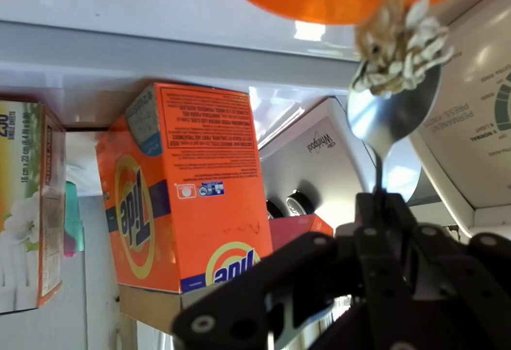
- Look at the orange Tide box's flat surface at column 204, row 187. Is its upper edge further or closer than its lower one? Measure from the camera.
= Further.
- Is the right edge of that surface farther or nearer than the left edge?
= Farther.
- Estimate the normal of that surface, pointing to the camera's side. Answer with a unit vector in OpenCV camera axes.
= x=0.55, y=-0.17, z=-0.82
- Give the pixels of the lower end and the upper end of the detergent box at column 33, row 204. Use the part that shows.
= column 32, row 308 and column 33, row 102
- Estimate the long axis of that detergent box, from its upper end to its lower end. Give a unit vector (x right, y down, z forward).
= x=0.07, y=0.99, z=-0.12
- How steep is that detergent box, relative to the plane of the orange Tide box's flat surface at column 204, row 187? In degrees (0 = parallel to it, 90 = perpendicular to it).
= 2°.
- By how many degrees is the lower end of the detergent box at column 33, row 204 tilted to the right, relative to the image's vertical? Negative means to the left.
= 0
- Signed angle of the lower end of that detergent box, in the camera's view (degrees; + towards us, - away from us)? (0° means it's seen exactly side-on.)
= 5
